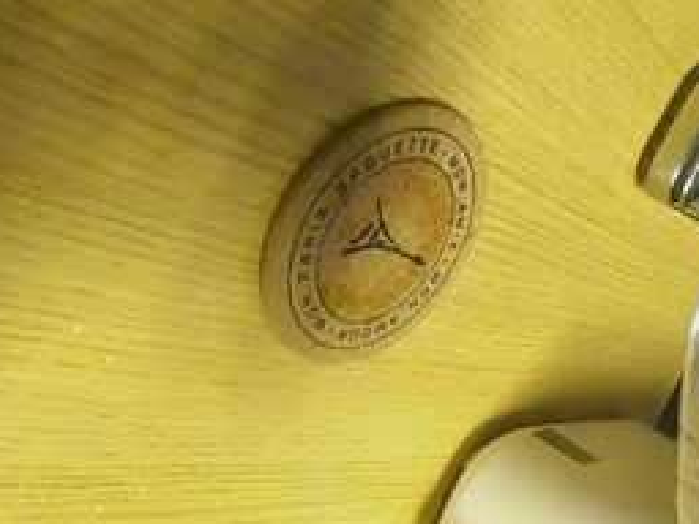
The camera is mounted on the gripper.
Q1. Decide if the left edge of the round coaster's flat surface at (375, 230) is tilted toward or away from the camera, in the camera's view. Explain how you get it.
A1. Normal (right, down, forward): x=0.62, y=0.33, z=-0.71
Result: Toward.

